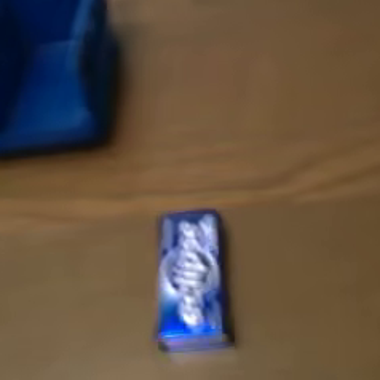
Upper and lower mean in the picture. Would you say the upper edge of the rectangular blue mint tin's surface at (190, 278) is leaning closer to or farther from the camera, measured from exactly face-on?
farther

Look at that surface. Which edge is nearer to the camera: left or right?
the right edge

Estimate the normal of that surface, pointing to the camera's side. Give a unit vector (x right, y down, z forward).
x=-0.16, y=-0.55, z=-0.82

